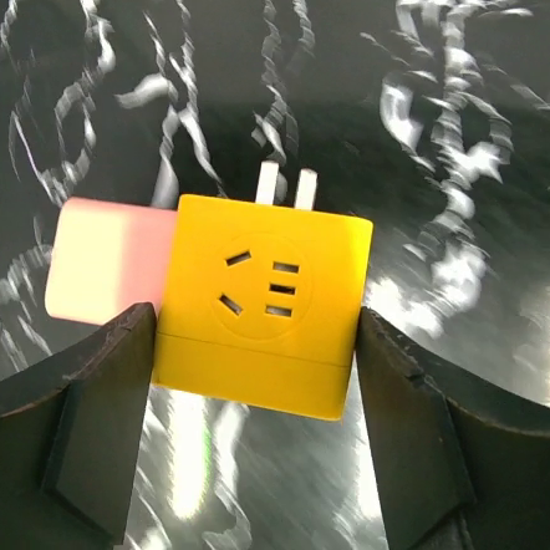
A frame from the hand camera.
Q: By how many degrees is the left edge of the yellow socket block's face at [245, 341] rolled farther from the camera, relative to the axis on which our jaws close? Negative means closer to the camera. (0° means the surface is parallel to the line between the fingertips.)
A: 6
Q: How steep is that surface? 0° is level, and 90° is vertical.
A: 11 deg.
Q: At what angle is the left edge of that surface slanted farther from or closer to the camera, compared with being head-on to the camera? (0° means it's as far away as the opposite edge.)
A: 7 deg farther.
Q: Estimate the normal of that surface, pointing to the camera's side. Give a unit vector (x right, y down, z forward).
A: x=-0.07, y=-0.02, z=-1.00
